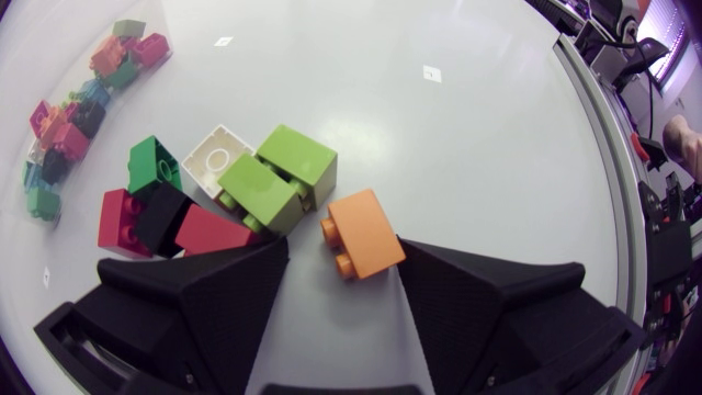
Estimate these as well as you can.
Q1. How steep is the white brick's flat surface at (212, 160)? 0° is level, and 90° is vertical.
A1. 2°.

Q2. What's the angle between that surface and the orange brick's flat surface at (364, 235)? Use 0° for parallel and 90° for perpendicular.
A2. 1°.

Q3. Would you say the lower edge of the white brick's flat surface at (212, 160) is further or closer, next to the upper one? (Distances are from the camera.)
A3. Closer.

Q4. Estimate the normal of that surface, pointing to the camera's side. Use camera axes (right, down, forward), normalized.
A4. x=0.09, y=-0.40, z=-0.91

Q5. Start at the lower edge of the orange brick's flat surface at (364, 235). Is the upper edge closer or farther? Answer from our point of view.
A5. Farther.

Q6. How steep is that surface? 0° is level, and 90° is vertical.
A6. 1°.

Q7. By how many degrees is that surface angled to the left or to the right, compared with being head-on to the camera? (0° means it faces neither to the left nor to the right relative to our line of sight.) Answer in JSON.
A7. {"direction": "right", "degrees": 7}

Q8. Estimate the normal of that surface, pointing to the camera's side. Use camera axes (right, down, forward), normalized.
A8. x=0.07, y=-0.39, z=-0.92

